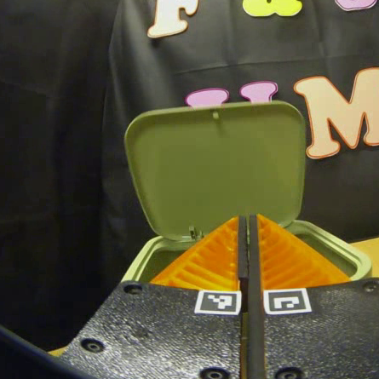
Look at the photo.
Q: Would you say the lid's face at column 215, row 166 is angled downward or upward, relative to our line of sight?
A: Down.
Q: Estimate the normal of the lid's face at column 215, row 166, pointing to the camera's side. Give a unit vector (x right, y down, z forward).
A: (-0.11, 0.36, -0.93)
